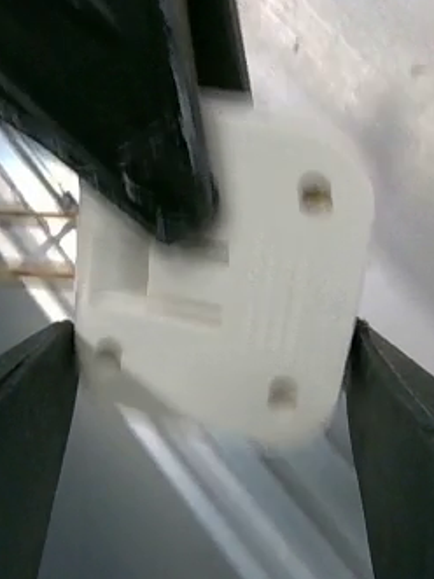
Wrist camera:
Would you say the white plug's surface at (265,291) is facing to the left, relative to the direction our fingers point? Yes
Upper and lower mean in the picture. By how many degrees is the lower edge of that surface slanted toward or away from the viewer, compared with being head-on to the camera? Away by 18 degrees
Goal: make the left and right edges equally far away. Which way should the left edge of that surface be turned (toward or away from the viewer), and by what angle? Turn it toward the viewer by 6 degrees
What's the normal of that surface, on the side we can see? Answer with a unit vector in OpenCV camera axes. (-0.17, 0.31, -0.94)
